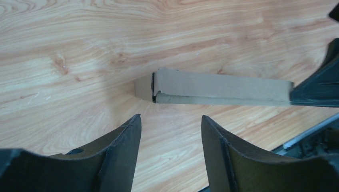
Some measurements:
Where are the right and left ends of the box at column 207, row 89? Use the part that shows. column 292, row 93 and column 134, row 86
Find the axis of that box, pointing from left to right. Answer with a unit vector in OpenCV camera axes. x=0.94, y=0.03, z=0.33
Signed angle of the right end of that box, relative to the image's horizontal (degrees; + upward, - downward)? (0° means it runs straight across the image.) -3
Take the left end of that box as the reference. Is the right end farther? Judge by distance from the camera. Yes
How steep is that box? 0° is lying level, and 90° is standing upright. 1 deg
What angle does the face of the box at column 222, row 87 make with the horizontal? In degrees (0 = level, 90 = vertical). 7 deg
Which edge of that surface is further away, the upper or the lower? Upper
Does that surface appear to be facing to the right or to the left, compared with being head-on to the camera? Right
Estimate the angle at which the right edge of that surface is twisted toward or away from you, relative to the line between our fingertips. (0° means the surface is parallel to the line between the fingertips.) 21 deg away
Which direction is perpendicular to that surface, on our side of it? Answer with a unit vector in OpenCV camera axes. x=0.35, y=-0.19, z=-0.92
